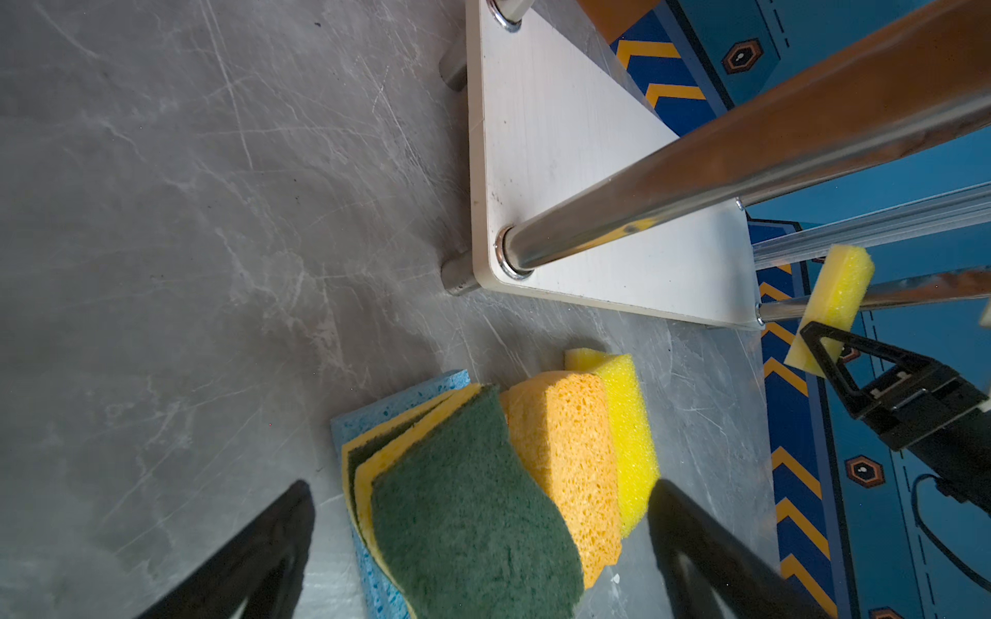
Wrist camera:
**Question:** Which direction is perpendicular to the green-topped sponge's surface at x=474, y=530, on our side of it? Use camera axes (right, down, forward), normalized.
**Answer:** x=0.64, y=-0.16, z=-0.75

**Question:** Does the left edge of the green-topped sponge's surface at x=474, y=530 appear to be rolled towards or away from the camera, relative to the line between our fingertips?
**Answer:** Towards

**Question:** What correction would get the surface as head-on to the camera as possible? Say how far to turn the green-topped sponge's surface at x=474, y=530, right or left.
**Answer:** Turn it 38 degrees left

